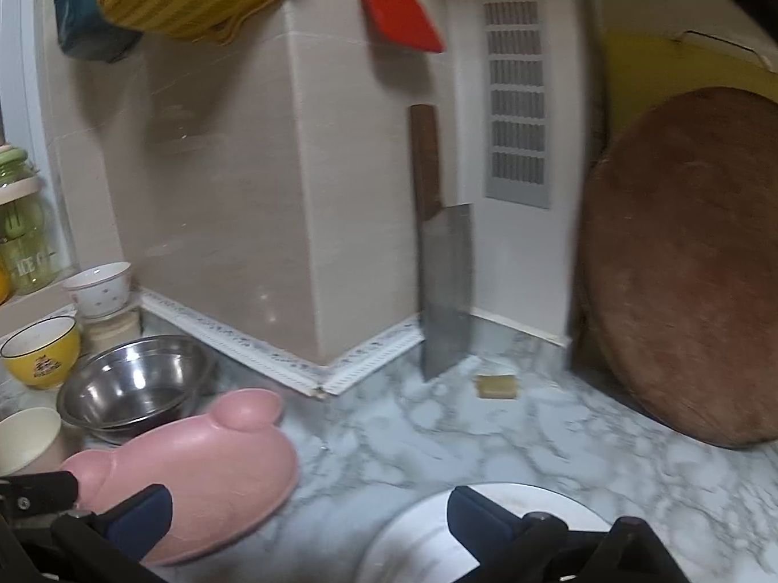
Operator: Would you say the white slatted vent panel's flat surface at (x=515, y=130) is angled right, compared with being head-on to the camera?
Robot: No.
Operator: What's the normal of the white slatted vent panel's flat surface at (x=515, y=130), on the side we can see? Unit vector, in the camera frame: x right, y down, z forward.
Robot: [-0.59, 0.28, -0.75]
